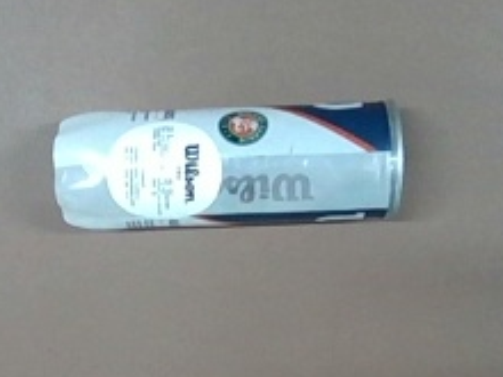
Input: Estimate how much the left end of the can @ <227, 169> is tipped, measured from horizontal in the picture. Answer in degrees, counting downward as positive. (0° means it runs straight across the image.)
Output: 4
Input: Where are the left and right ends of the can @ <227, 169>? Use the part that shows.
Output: <55, 181> and <403, 157>
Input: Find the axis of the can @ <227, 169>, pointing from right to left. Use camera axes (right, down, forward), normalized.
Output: x=-1.00, y=0.06, z=-0.02
